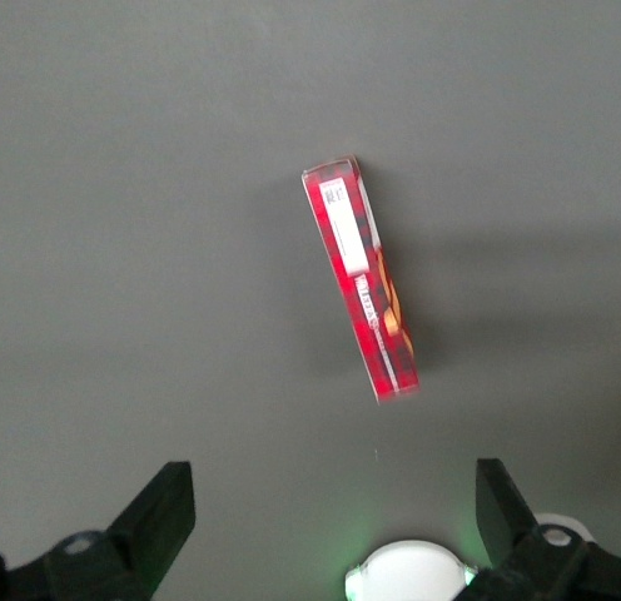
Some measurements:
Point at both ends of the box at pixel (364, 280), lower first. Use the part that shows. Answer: (401, 395) and (327, 162)
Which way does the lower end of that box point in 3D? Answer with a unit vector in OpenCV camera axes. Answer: x=0.33, y=0.85, z=0.41
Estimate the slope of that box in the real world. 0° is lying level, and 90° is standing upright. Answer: 7°
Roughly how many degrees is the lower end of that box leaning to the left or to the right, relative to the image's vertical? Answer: 18° right
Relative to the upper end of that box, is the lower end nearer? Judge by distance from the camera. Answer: no
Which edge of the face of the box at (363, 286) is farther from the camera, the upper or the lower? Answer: lower
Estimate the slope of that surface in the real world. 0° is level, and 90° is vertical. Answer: 8°
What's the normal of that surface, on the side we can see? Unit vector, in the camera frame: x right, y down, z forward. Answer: x=-0.03, y=0.45, z=-0.89
